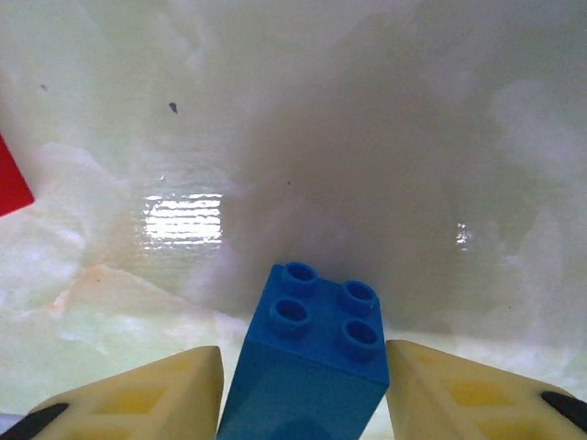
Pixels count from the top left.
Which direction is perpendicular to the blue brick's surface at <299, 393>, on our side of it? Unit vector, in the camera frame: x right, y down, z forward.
x=-0.13, y=0.38, z=-0.92
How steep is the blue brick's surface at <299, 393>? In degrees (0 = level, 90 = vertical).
1°
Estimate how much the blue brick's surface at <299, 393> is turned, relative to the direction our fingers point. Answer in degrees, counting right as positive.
-7
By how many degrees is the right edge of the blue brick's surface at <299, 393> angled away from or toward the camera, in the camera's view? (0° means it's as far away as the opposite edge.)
10° toward
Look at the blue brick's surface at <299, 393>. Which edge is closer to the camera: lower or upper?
upper
